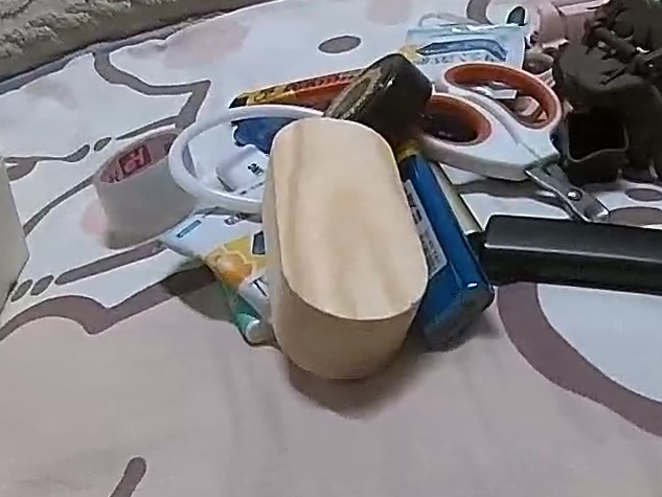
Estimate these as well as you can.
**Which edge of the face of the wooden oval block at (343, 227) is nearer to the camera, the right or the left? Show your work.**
Normal (right, down, forward): (0.14, -0.71, -0.70)
Result: left

